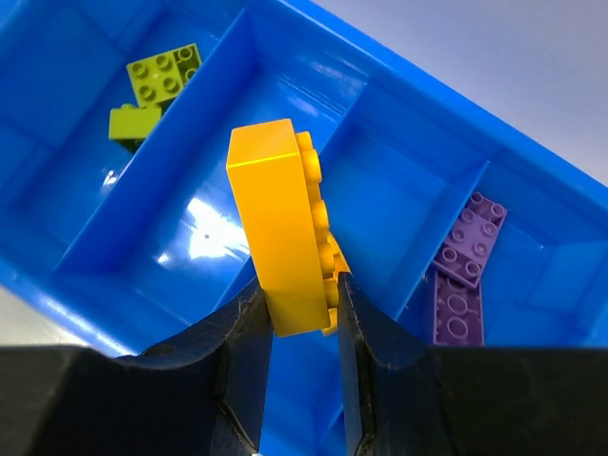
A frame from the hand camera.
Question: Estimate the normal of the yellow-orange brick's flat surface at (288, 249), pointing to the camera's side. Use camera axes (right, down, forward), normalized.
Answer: (0.07, 0.58, -0.81)

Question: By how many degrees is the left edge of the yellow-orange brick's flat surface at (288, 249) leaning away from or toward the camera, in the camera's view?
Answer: toward the camera by 3°

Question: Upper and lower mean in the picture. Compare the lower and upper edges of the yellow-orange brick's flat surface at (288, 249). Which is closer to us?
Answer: the upper edge

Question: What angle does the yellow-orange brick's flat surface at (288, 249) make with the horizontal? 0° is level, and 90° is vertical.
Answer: 41°

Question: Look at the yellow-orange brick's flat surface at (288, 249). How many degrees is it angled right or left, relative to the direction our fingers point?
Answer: right by 7°

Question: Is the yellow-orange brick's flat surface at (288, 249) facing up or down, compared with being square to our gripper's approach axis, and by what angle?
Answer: up by 14°

